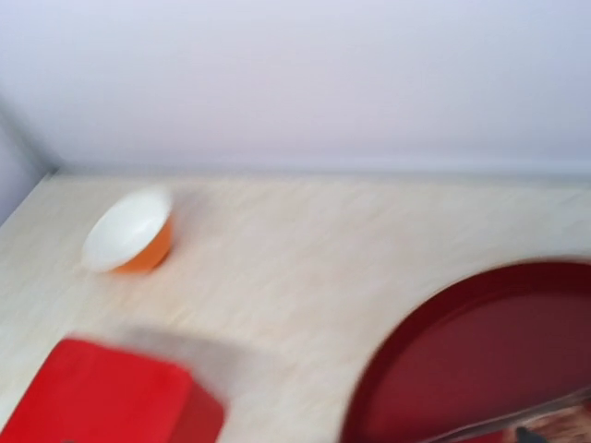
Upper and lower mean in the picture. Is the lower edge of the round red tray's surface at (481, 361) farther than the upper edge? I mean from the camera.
Nope.
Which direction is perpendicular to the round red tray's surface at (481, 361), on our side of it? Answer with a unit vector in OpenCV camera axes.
[-0.33, -0.65, -0.68]
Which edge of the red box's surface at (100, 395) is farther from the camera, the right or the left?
The left edge.
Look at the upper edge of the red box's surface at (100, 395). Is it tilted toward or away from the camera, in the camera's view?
Away from the camera.
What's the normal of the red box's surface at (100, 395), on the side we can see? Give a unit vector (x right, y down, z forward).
[-0.33, -0.67, -0.66]
